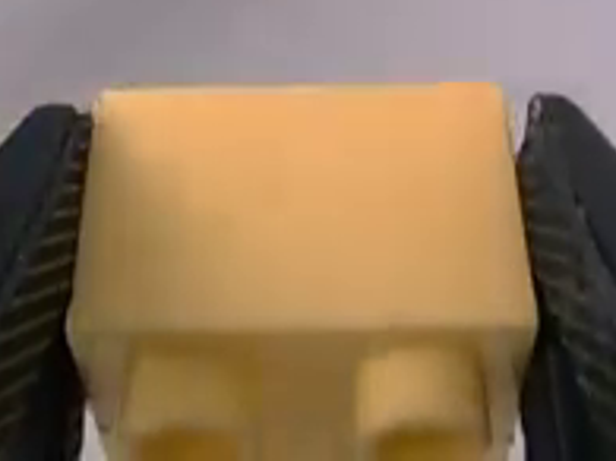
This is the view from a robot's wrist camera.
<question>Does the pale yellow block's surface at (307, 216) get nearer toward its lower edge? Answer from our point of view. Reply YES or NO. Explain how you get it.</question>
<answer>Normal (right, down, forward): [-0.01, -0.43, -0.90]
Result: YES</answer>
